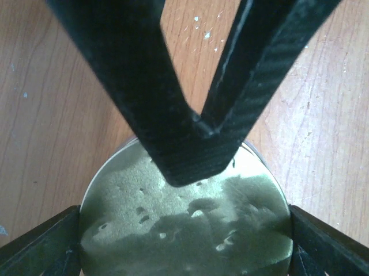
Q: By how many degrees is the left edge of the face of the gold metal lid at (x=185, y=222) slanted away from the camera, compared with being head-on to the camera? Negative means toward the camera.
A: 3
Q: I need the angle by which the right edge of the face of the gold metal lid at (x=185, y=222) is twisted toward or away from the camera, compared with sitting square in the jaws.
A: 3 degrees toward.
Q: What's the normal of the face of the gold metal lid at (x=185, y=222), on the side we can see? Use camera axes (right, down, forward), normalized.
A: x=-0.05, y=0.00, z=-1.00
